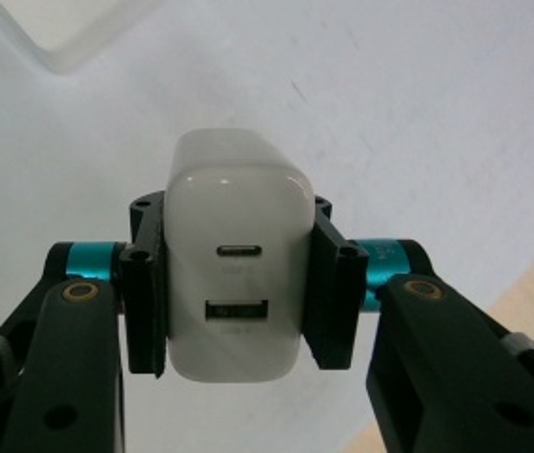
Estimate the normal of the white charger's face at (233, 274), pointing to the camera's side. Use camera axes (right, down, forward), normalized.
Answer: (0.22, 0.29, -0.93)
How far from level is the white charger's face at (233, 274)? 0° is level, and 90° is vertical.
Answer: 19°
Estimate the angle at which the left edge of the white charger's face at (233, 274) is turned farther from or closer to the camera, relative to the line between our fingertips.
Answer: closer by 2°
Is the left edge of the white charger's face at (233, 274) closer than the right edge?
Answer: yes
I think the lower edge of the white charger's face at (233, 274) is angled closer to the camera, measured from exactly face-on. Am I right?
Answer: no
